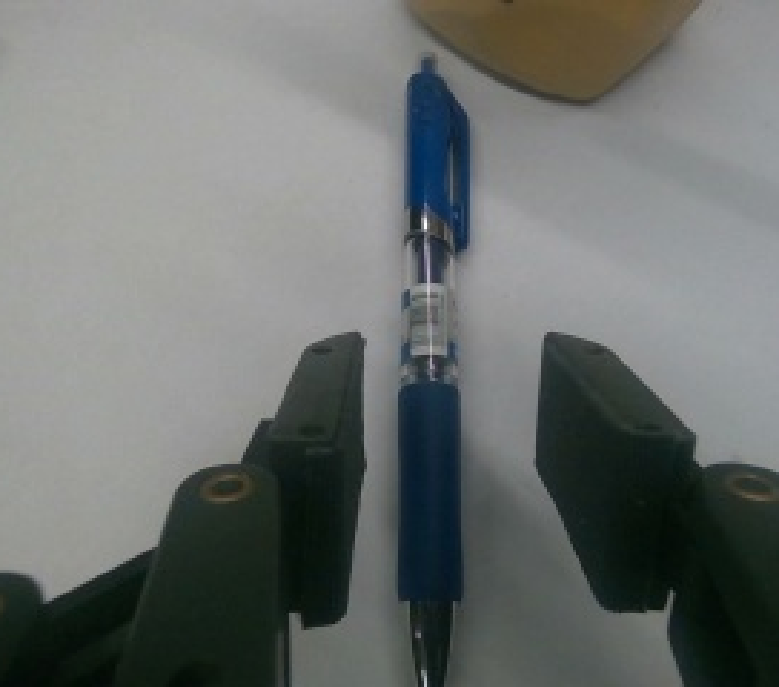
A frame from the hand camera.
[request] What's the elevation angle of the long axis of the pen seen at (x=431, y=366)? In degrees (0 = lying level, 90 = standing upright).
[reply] 0 degrees
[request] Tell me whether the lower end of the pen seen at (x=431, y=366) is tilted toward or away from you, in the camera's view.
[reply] toward me
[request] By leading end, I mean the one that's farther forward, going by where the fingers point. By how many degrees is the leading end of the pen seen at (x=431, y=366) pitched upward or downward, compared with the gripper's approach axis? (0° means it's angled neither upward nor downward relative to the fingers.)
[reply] upward by 45 degrees
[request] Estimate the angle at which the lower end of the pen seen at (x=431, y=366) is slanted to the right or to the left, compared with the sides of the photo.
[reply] to the left by 1 degree
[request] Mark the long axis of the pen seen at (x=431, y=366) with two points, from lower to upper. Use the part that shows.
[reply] (x=423, y=685) and (x=438, y=55)
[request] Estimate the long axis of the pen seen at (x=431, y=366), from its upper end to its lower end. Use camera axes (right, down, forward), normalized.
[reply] (-0.05, 0.89, -0.46)
